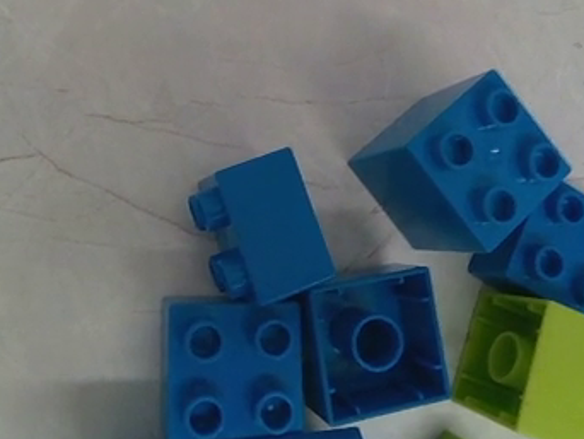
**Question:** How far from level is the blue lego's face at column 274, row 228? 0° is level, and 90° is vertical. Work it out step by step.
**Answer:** Normal (right, down, forward): [0.21, -0.03, -0.98]
Up: [0.28, -0.02, -0.96]
Result: 4 degrees.

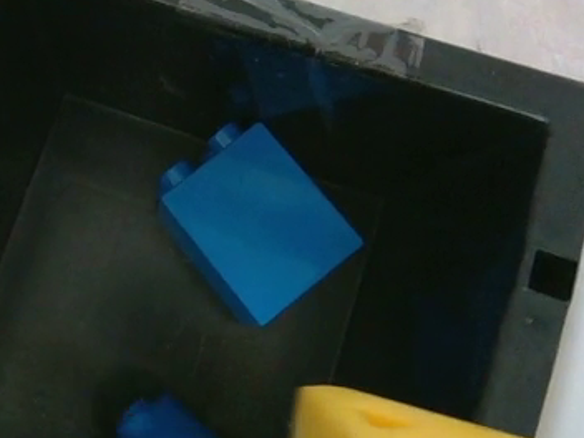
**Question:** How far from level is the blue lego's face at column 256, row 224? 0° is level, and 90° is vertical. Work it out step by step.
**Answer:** Normal (right, down, forward): [0.19, -0.07, -0.98]
Up: [0.21, -0.14, -0.97]
Result: 4 degrees.

